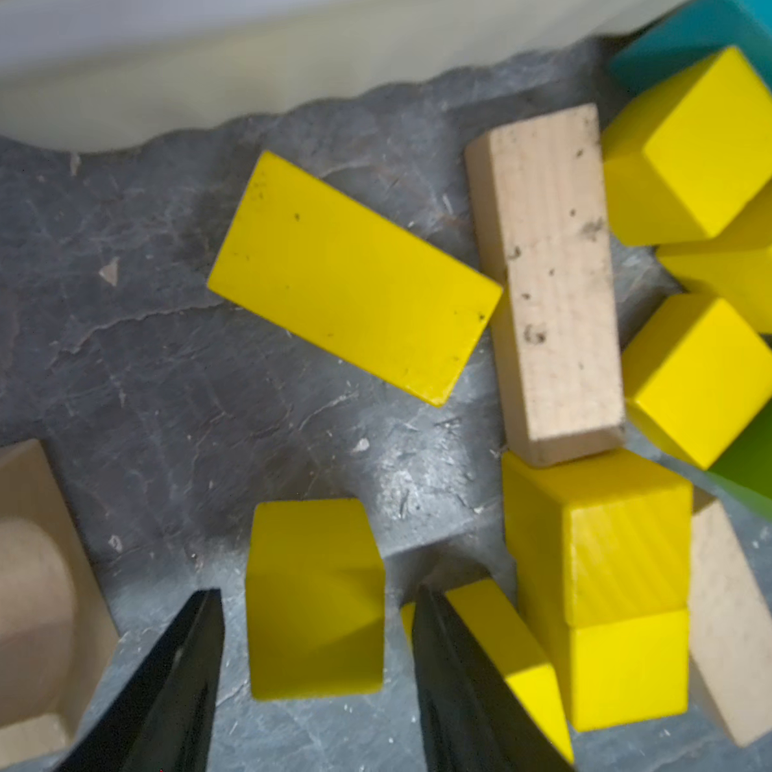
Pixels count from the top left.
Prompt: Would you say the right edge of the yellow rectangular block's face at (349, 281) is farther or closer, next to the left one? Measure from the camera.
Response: farther

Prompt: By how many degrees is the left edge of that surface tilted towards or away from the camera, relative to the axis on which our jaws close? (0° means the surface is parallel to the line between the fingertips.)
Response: towards by 3 degrees

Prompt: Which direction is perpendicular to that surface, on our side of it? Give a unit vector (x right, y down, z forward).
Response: [0.22, 0.19, -0.96]

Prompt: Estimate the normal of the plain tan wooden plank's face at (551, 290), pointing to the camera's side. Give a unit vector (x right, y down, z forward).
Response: [0.19, 0.22, -0.96]

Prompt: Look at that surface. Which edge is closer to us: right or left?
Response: left

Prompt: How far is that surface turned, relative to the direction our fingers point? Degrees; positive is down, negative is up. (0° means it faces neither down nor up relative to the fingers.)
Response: -16

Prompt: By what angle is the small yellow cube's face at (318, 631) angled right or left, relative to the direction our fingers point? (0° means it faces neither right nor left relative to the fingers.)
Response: right by 7 degrees

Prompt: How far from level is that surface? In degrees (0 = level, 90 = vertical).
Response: 8 degrees

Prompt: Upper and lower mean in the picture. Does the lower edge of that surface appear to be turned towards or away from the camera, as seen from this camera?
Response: away

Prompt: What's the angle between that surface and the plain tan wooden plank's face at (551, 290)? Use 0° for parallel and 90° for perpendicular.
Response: 9 degrees

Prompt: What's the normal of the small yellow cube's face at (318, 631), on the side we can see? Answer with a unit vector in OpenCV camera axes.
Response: [0.27, 0.08, -0.96]

